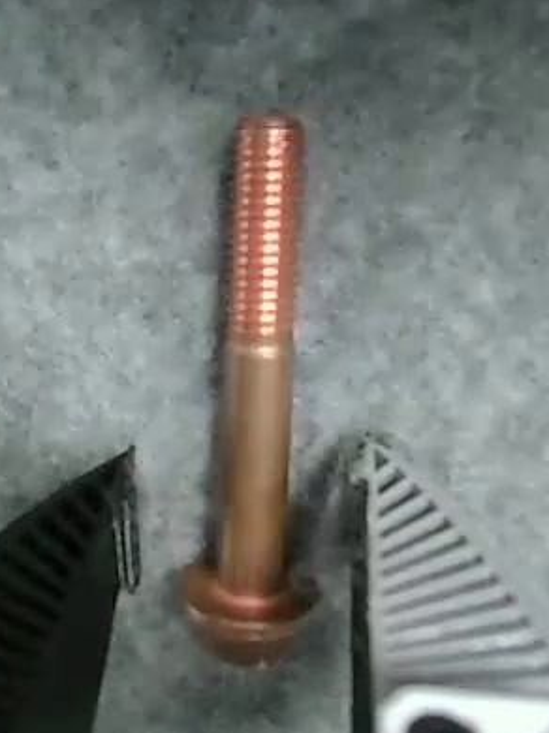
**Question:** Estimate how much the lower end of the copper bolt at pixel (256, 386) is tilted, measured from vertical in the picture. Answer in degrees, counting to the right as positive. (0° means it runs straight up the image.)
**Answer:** -3

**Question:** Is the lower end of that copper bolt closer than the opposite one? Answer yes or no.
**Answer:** No.

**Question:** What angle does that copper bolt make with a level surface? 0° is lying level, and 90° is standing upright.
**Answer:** 3 degrees.

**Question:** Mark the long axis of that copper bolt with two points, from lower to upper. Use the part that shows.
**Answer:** (242, 664) and (271, 115)

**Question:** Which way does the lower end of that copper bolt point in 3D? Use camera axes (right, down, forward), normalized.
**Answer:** x=-0.06, y=0.97, z=0.23

